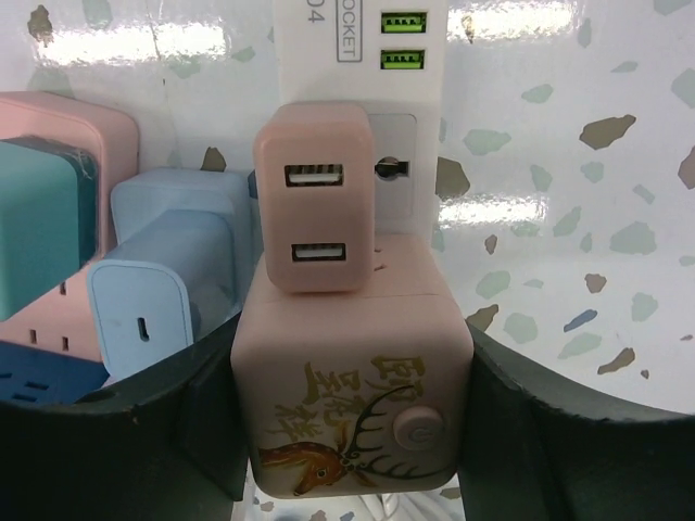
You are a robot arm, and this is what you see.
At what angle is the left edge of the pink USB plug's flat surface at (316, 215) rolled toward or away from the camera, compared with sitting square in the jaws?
toward by 5°
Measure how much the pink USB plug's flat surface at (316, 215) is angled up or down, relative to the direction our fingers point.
up by 25°
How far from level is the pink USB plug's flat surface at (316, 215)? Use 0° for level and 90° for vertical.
6°
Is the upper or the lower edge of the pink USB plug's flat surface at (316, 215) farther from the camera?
lower
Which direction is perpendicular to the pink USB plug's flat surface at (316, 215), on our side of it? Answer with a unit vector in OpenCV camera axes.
x=0.06, y=0.41, z=-0.91
